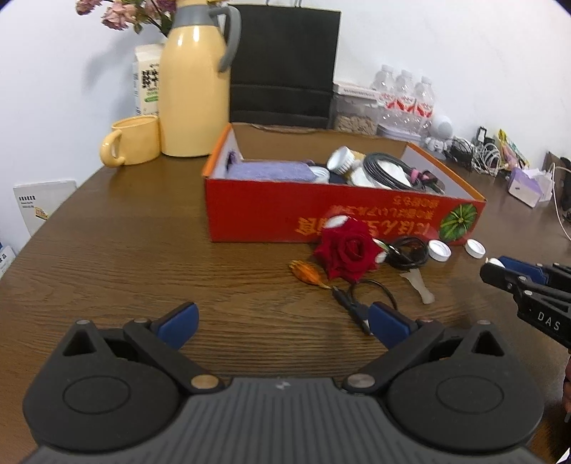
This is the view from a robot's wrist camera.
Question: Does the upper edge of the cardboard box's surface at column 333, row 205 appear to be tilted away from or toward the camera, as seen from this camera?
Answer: toward the camera

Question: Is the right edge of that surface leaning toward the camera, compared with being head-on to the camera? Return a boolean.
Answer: false

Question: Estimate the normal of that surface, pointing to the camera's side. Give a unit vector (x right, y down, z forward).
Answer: (0.09, 0.62, -0.78)

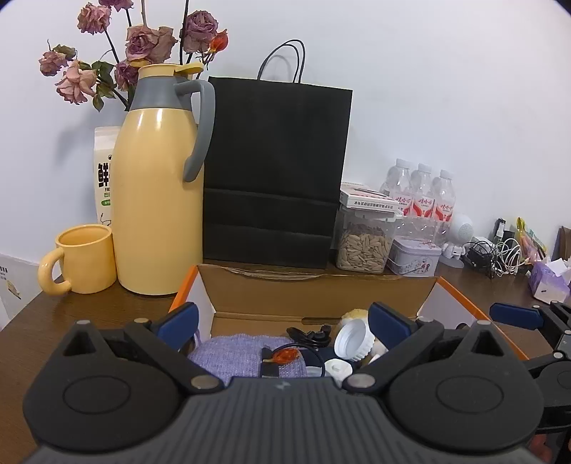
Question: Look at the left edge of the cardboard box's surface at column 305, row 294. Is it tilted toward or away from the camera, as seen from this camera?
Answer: toward the camera

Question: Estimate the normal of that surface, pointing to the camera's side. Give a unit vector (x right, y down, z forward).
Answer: (0.09, 0.32, -0.94)

